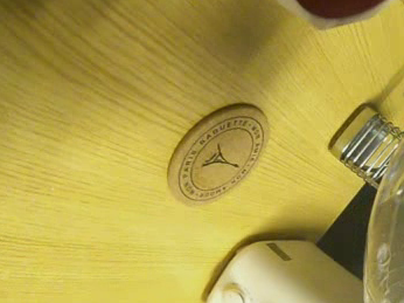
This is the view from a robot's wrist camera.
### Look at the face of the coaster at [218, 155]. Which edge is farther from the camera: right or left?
the right edge

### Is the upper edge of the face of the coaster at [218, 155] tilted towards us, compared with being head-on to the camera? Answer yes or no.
yes

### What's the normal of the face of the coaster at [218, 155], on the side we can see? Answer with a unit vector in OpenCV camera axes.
(0.62, 0.45, -0.64)

